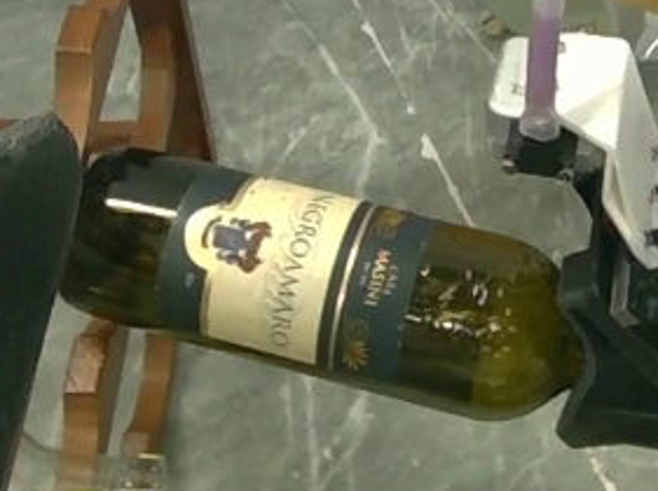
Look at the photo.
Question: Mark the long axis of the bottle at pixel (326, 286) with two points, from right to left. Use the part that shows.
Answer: (583, 356) and (69, 214)

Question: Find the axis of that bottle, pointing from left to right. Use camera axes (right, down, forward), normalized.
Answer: (0.95, 0.26, -0.16)

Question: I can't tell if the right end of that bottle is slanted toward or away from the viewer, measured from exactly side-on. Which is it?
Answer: Toward the viewer.

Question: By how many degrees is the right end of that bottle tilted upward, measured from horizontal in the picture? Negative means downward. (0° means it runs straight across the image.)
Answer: -15

